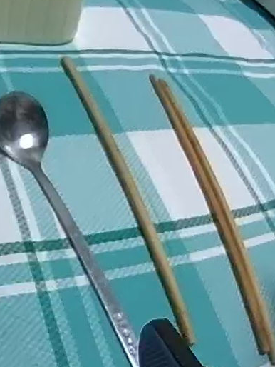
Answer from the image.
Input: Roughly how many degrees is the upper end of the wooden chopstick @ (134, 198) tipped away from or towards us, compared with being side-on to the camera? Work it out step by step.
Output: Ends: upper (65, 56); lower (191, 345)
Axis, lower to upper (right, down, forward): x=-0.36, y=-0.77, z=0.53
Result: away by 35 deg
